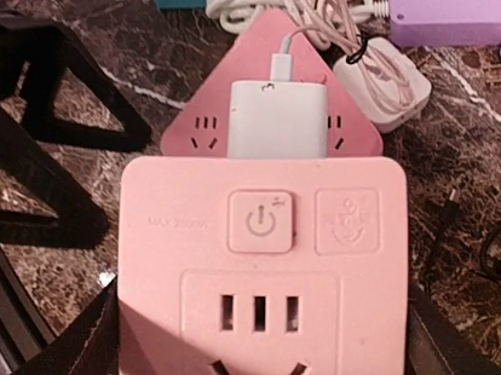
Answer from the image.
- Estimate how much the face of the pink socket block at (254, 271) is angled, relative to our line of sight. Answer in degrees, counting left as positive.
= 2
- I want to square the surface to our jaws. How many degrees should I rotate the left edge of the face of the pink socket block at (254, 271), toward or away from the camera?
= 0 degrees
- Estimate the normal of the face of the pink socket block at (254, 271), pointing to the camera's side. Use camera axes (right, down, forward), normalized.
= (-0.05, -0.03, -1.00)
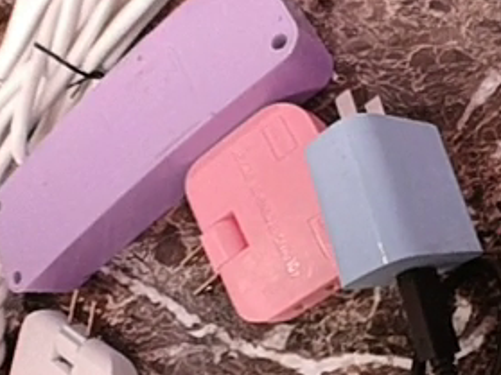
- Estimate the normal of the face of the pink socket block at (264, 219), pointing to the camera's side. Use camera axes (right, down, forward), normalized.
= (-0.55, -0.16, -0.82)
